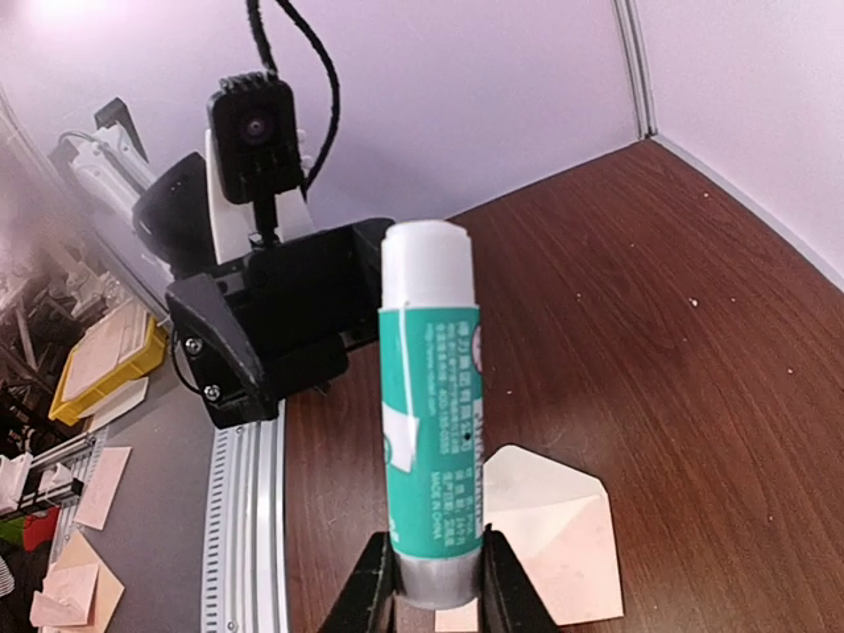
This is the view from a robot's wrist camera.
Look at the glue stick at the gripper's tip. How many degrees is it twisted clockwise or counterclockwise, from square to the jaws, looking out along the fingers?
0°
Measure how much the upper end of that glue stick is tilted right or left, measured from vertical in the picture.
left by 1°
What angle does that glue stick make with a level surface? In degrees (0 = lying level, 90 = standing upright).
39°
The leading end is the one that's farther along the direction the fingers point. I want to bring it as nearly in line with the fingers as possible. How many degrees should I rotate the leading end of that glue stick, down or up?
turn it down by 63°
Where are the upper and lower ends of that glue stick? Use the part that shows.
<427, 220> and <436, 608>
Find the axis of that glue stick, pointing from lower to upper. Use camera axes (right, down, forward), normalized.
x=-0.02, y=-1.00, z=0.05
